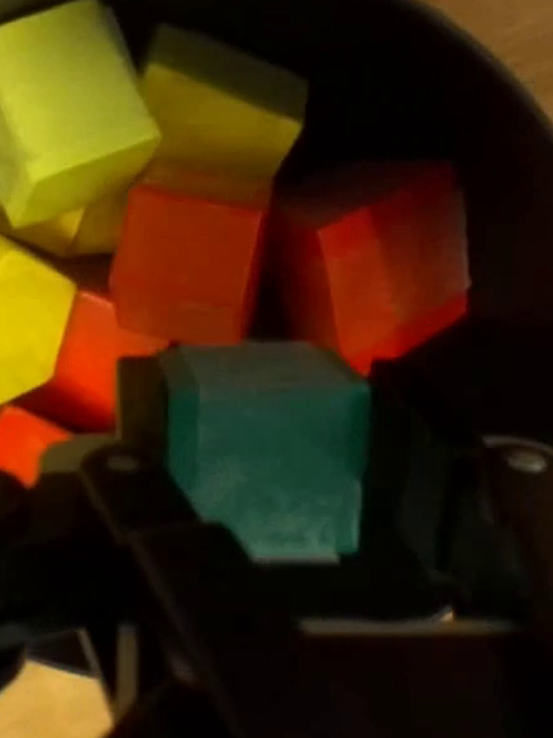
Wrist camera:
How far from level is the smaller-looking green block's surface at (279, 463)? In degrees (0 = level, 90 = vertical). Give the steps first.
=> Normal (right, down, forward): x=0.33, y=0.16, z=-0.93
Up: x=0.06, y=0.48, z=-0.87
Result: 24 degrees
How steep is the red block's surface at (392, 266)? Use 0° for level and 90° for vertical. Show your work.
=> Normal (right, down, forward): x=0.59, y=0.26, z=-0.77
Up: x=0.06, y=0.48, z=-0.87
Result: 34 degrees
